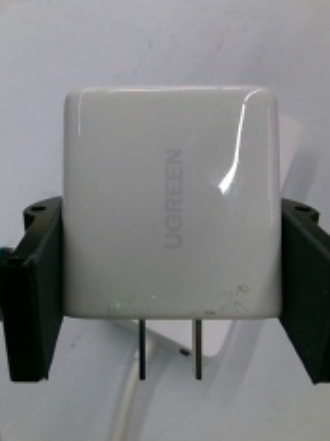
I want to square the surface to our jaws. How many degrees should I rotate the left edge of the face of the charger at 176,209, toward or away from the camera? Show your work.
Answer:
Normal (right, down, forward): [0.04, -0.02, -1.00]
Line between the fingertips: [1.00, 0.01, 0.08]
Result: Turn it 2 degrees toward the camera
